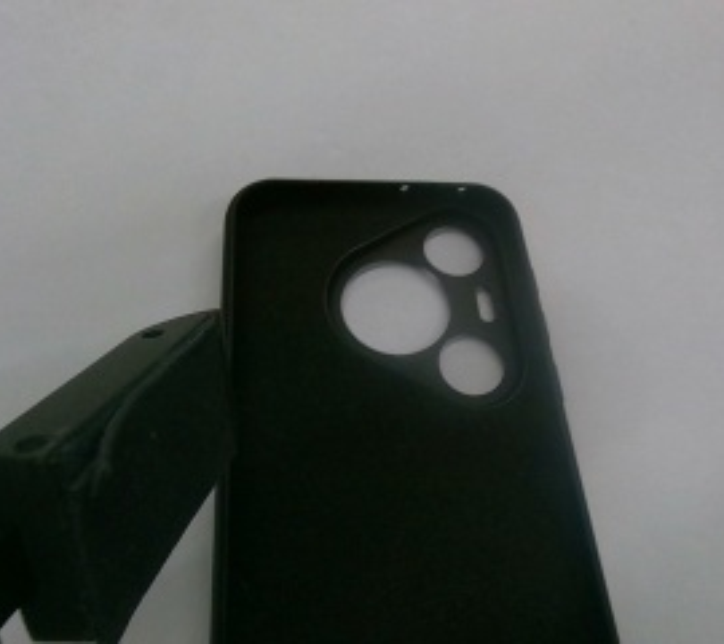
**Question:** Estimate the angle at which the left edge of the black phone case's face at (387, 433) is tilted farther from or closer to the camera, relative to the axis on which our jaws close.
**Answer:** 12 degrees closer to the camera.

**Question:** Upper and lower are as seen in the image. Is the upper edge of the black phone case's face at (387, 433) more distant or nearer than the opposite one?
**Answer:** More distant.

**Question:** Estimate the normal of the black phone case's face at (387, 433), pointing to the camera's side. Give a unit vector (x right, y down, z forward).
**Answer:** [0.07, -0.49, -0.87]

